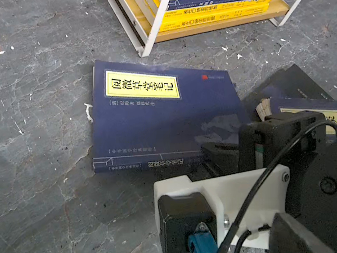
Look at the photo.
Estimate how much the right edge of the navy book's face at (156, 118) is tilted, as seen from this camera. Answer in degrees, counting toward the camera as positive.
-15
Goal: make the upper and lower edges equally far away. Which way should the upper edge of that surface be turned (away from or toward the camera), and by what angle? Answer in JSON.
{"turn": "toward", "degrees": 32}
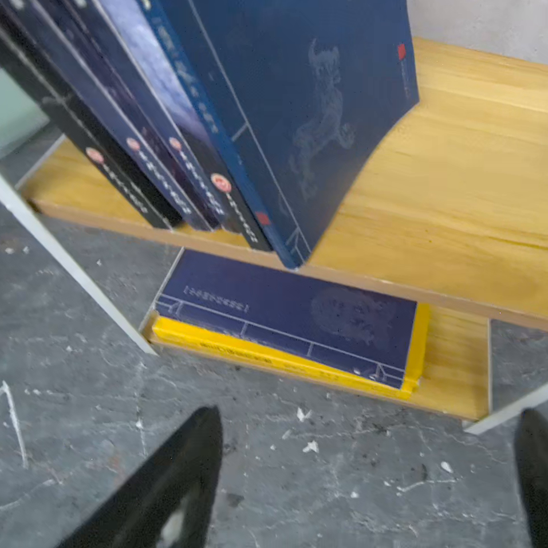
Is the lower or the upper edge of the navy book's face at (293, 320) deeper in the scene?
Upper
